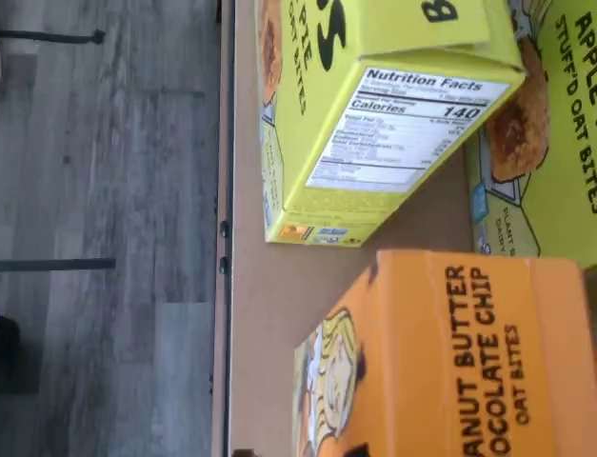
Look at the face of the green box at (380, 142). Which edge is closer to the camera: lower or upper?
The upper edge.
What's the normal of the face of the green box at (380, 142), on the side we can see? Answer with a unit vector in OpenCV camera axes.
(0.00, 0.94, -0.35)
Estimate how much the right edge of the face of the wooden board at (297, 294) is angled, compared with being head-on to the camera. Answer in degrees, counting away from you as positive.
6
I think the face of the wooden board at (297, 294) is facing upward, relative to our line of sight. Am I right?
Yes.
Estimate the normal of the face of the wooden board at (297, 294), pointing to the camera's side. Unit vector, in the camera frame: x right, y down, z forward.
(0.11, -0.35, -0.93)
